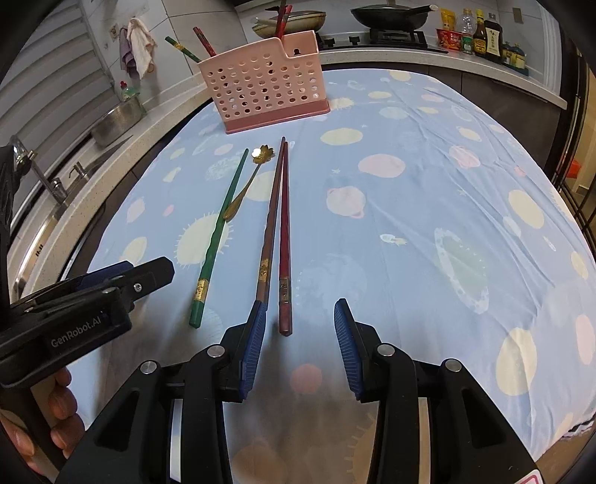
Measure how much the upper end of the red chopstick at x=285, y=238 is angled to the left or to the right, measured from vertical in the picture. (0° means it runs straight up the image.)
0°
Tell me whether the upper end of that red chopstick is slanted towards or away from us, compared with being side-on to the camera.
away
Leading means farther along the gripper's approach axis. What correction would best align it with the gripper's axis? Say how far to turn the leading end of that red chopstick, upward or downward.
turn it 39° down
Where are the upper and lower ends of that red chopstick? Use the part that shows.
x=285, y=141 and x=286, y=336
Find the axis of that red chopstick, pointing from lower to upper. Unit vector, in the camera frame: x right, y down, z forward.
[-0.04, -0.79, 0.62]
